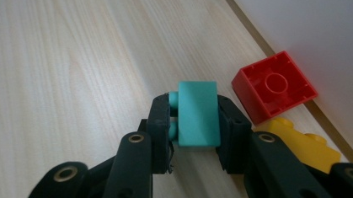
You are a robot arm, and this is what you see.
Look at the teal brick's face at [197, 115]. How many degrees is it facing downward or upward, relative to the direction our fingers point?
39 degrees up
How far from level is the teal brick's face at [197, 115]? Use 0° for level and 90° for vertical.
2 degrees
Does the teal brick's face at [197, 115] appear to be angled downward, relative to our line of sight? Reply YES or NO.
NO
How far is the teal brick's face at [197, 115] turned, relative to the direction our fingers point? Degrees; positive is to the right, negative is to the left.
-3
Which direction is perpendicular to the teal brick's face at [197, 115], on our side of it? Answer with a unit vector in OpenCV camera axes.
[-0.02, -0.35, -0.94]
